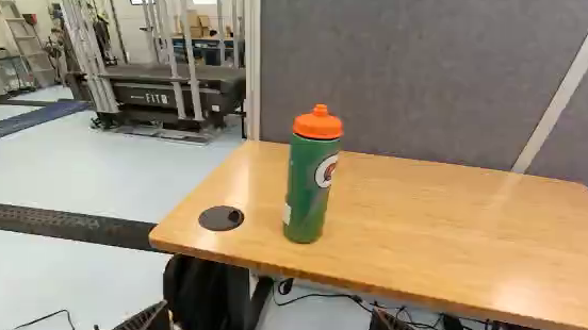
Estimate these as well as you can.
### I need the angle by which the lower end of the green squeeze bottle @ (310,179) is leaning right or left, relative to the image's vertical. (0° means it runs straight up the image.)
Left by 7°

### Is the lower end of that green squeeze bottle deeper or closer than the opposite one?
Deeper

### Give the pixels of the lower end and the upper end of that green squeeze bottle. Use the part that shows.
(302,243) and (319,104)

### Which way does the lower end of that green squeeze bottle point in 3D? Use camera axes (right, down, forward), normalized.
[-0.06, 0.94, 0.33]

